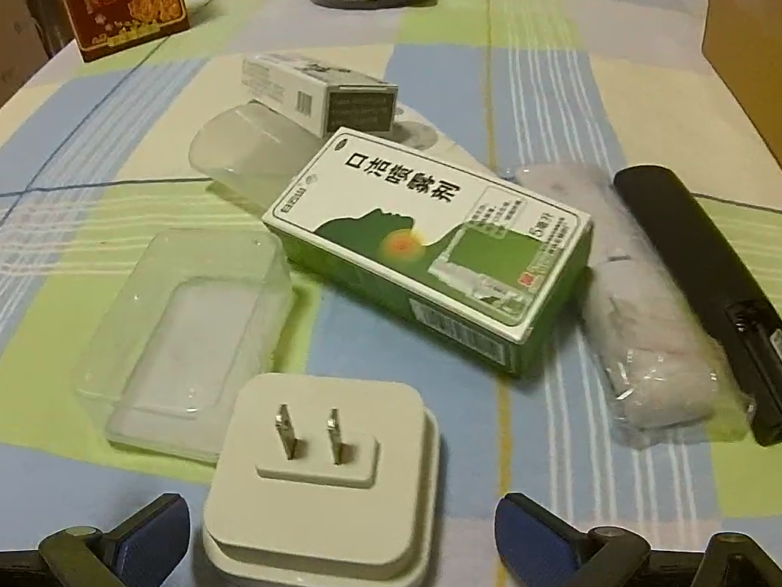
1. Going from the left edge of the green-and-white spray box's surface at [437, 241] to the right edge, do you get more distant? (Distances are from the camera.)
No
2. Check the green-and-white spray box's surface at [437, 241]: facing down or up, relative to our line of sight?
Up
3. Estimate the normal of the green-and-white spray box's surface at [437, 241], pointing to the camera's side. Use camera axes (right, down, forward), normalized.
(-0.23, -0.50, -0.84)
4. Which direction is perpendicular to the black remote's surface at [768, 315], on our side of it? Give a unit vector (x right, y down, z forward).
(-0.17, -0.66, -0.73)
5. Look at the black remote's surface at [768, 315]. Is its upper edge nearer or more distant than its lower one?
More distant
